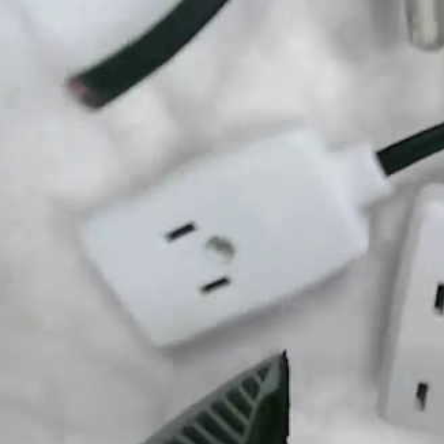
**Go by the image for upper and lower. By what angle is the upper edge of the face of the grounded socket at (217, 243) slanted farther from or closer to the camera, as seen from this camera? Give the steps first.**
Normal (right, down, forward): (-0.17, 0.28, -0.94)
Result: closer by 19 degrees

